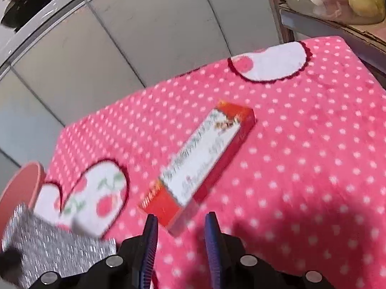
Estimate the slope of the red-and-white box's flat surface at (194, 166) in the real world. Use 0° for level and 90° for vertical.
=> 3°.
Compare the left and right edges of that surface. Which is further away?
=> The left edge.
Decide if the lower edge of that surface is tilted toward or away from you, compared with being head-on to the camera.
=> Toward me.
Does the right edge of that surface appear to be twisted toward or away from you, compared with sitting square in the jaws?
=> Toward me.
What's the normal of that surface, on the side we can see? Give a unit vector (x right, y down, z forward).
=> (-0.35, -0.60, -0.73)
